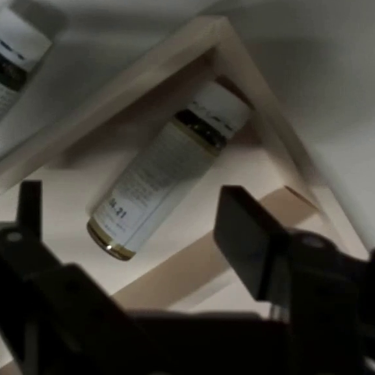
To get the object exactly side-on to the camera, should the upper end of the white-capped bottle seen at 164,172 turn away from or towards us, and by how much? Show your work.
Ends: upper 234,94; lower 99,245
Axis, lower to upper (right, down, forward): x=0.66, y=-0.74, z=-0.13
Result: Turn it away from us by 8°
